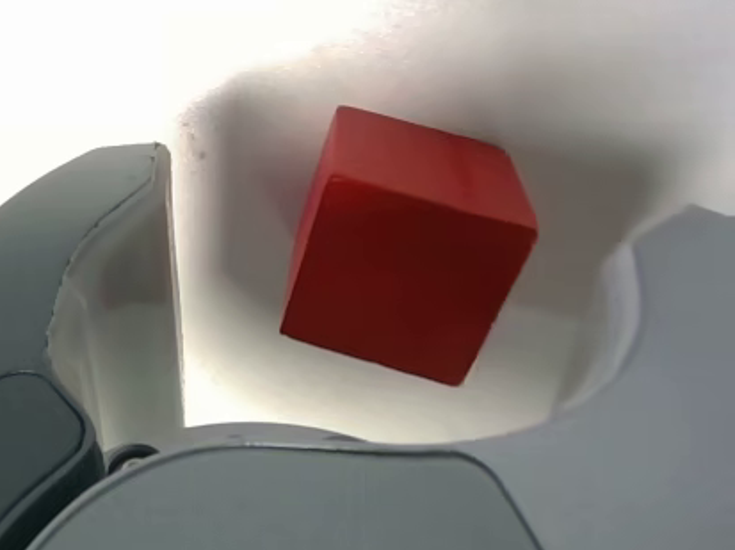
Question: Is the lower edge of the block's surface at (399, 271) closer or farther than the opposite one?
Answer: farther

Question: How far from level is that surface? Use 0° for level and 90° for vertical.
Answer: 3 degrees

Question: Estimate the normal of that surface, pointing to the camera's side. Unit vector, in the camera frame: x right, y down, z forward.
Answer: (0.01, 0.51, -0.86)

